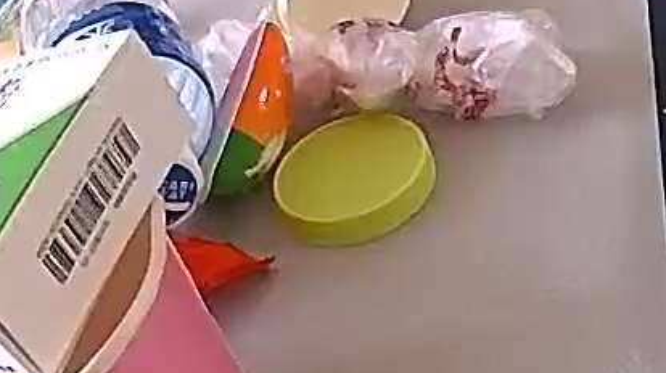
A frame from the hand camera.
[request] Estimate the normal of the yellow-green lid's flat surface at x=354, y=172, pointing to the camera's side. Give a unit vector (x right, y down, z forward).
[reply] (-0.29, -0.70, -0.65)
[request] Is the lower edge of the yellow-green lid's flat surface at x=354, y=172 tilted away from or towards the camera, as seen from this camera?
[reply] towards the camera
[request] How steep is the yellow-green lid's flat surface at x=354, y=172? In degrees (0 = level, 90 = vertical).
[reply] 2 deg
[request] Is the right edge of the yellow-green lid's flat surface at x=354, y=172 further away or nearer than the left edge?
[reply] nearer
